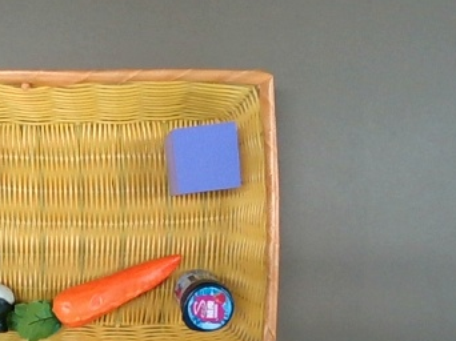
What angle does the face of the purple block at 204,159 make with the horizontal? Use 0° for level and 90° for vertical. 1 deg
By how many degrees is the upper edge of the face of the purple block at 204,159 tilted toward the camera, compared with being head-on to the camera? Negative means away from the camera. -6
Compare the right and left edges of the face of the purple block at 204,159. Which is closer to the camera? the left edge
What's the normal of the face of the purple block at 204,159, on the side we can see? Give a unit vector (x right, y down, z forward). [0.19, -0.08, -0.98]
